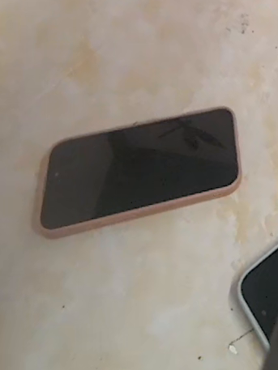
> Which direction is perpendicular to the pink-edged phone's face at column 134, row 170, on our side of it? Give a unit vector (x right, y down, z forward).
(-0.22, -0.47, -0.86)
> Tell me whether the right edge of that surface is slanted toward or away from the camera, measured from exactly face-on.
Toward the camera
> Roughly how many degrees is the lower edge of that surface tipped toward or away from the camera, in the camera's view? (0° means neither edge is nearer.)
Toward the camera by 30 degrees
